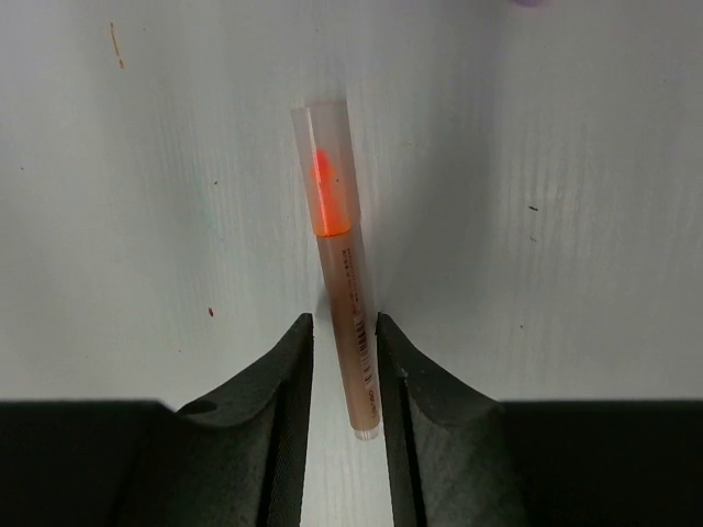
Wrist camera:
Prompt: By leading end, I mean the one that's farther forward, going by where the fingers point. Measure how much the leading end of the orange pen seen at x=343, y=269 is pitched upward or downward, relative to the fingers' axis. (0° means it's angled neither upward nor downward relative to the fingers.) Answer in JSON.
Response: {"direction": "up", "degrees": 57}

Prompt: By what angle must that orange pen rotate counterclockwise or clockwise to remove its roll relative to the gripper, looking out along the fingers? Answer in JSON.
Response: {"turn": "CW", "degrees": 10}

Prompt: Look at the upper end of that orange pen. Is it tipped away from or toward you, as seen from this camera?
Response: toward

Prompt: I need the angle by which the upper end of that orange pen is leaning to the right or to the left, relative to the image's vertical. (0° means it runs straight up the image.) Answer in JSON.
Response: {"direction": "left", "degrees": 10}

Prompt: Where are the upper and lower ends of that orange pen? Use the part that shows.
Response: x=315, y=101 and x=372, y=438

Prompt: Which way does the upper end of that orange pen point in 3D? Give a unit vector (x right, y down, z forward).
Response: x=-0.15, y=-0.95, z=-0.28

